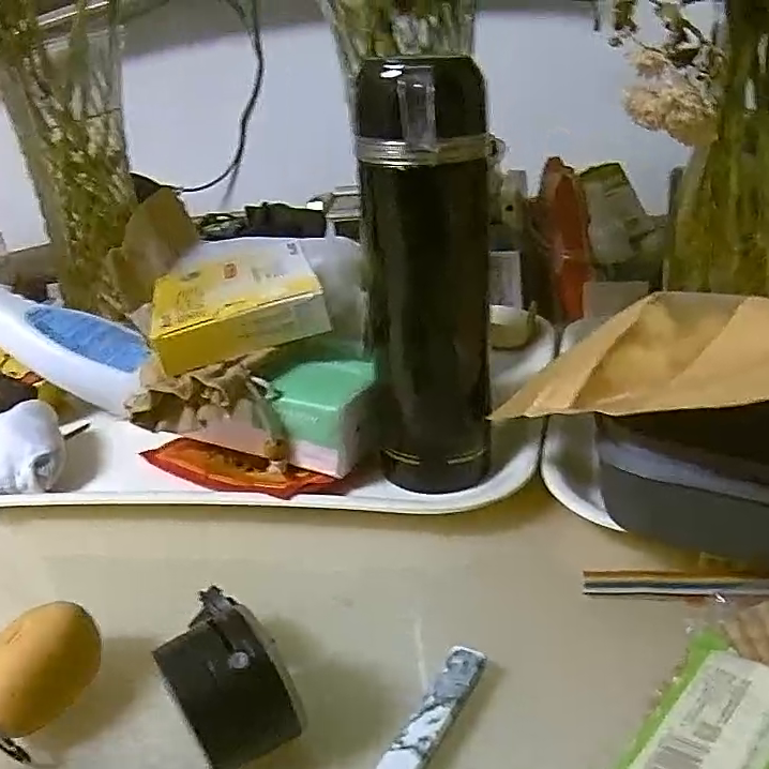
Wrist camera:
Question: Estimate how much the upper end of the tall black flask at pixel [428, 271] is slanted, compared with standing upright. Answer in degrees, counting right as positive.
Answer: 0

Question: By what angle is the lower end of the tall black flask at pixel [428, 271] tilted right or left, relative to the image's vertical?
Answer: Right by 3 degrees.

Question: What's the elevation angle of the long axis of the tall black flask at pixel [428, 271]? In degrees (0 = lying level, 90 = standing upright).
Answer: 90 degrees.

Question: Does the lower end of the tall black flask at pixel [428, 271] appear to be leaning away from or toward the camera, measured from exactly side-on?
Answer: Away.

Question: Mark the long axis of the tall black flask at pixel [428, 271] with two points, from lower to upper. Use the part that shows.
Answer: [438, 492] and [416, 56]

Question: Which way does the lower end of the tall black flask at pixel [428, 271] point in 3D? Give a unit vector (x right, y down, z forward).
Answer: (0.07, 0.89, 0.46)

